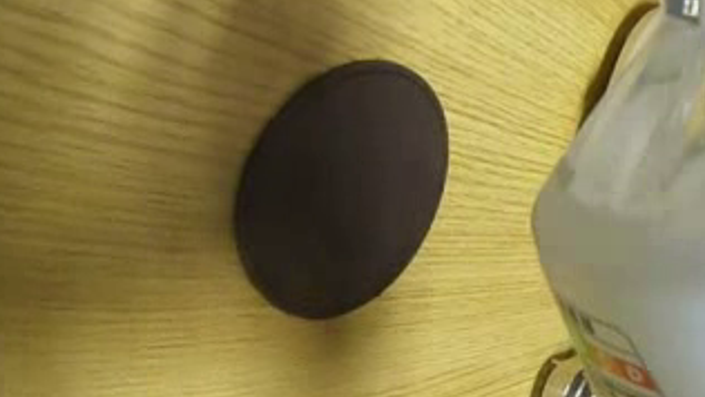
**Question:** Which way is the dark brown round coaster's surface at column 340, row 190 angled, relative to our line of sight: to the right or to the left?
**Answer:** right

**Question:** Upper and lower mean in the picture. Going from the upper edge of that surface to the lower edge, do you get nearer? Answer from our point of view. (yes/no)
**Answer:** no

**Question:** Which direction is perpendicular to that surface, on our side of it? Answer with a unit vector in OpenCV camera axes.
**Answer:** [0.64, 0.32, -0.70]

